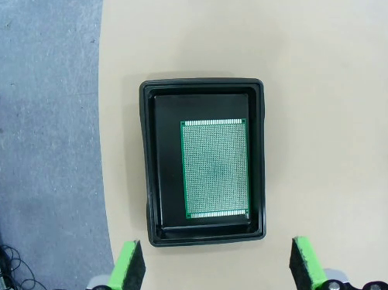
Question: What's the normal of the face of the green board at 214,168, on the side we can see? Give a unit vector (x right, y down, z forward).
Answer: (0.04, 0.05, -1.00)

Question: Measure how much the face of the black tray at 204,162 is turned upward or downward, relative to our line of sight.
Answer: 6 degrees down.

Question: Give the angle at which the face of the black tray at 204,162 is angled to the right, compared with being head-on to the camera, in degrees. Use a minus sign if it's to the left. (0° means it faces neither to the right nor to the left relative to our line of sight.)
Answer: 4

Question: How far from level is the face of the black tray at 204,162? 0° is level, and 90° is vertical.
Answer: 1 degree.

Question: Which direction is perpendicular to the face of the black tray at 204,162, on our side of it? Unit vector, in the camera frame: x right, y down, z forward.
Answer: (0.04, 0.04, -1.00)

